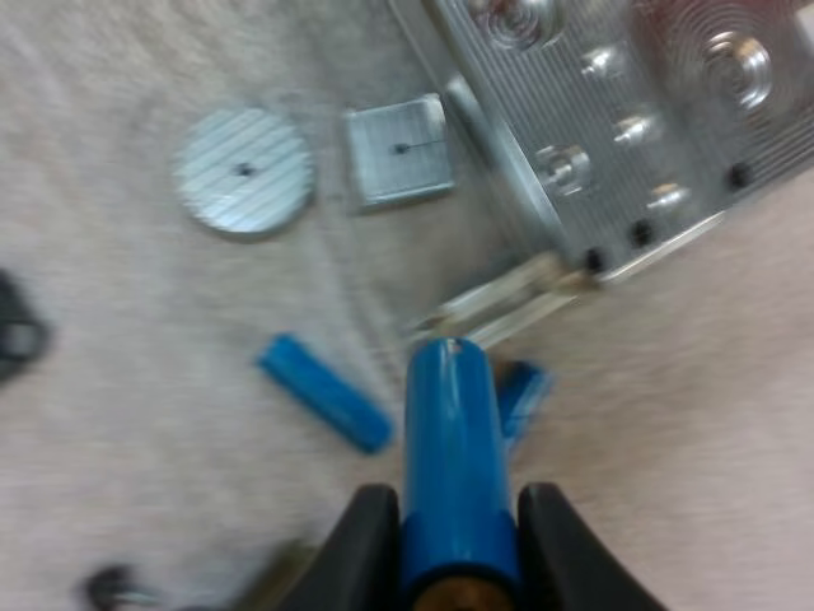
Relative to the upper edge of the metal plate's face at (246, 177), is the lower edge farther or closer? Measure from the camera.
closer
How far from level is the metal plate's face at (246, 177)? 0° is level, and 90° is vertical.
3 degrees
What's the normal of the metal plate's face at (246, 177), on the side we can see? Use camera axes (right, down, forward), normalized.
[0.16, -0.11, -0.98]
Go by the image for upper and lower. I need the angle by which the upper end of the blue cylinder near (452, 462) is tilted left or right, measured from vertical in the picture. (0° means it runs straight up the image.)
left by 5 degrees
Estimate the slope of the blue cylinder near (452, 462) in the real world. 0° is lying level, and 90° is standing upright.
60 degrees
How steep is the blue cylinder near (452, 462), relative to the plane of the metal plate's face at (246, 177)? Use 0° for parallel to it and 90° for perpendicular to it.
58 degrees
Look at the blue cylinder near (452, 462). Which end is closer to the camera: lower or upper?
lower
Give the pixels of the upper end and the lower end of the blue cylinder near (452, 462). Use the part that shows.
(442, 339) and (463, 594)
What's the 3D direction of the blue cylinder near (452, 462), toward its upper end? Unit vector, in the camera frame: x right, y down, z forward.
[0.00, -0.41, 0.91]
